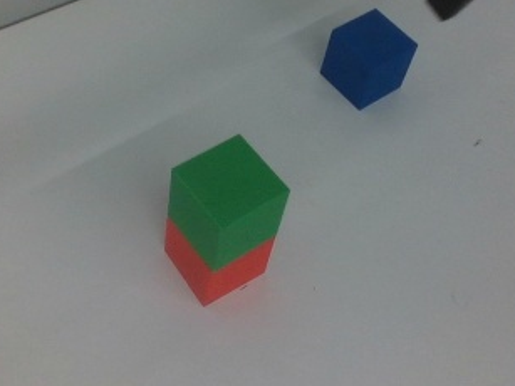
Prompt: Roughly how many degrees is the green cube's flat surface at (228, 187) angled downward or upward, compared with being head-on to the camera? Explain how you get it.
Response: Normal (right, down, forward): (0.09, -0.50, -0.86)
Result: 30° up.

